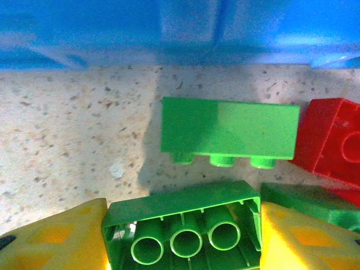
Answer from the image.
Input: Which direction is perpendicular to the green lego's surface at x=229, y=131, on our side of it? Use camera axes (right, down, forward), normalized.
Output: x=0.02, y=0.13, z=-0.99
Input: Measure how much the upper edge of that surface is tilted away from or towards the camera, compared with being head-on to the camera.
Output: towards the camera by 6 degrees
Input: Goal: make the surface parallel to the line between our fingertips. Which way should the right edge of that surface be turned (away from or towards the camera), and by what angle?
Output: turn it towards the camera by 2 degrees
